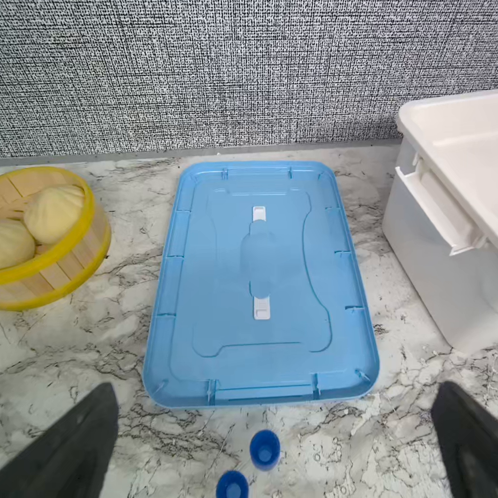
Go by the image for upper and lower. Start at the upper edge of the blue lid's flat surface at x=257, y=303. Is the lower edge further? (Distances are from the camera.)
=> no
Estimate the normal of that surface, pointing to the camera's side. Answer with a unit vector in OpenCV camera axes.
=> [-0.02, -0.58, -0.82]
